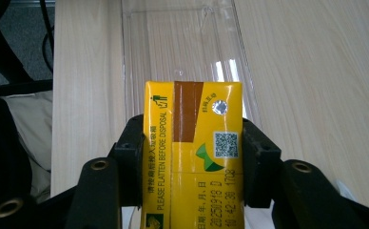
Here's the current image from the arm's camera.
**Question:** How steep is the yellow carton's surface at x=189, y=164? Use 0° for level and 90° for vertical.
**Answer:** 12 deg

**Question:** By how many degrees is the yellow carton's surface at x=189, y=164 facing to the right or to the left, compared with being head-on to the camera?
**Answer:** right by 5 deg

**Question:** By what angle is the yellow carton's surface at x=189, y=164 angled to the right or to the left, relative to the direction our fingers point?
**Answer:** left by 1 deg

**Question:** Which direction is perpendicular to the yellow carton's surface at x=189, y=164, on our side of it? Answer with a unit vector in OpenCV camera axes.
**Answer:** x=0.07, y=-0.08, z=-0.99

